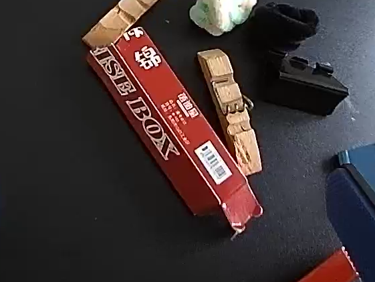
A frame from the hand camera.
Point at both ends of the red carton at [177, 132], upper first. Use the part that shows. [111, 35] and [244, 228]
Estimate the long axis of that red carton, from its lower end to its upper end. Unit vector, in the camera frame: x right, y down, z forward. (-0.57, -0.82, 0.03)
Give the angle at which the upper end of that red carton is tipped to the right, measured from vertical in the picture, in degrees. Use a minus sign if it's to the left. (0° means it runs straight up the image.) -35
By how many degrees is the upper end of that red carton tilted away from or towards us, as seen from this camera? 4 degrees away
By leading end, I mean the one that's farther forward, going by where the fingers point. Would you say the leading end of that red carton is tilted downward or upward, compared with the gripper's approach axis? up
